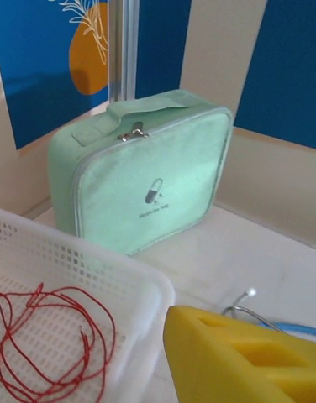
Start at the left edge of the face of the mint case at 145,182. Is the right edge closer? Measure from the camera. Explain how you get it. Normal (right, down, forward): [0.64, 0.56, -0.53]
Result: no
